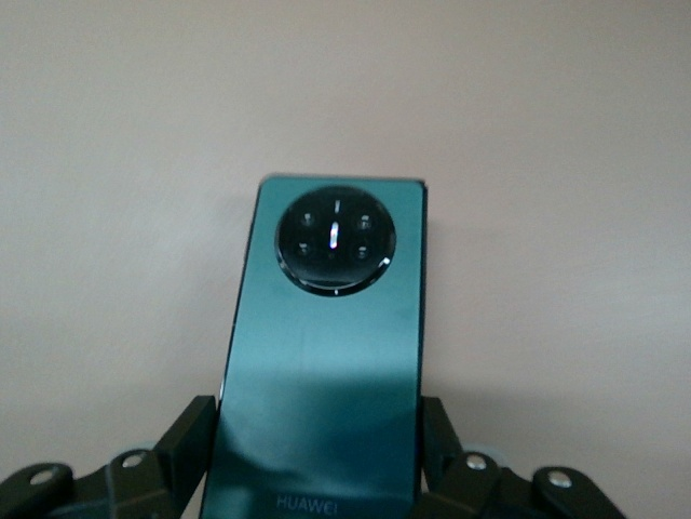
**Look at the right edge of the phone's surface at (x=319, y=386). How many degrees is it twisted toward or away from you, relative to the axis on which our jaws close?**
toward me by 4°

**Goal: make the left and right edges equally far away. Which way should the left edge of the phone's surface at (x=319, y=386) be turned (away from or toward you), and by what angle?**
turn it toward me by 7°

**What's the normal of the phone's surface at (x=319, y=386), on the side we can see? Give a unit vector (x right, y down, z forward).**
x=-0.07, y=-0.33, z=-0.94

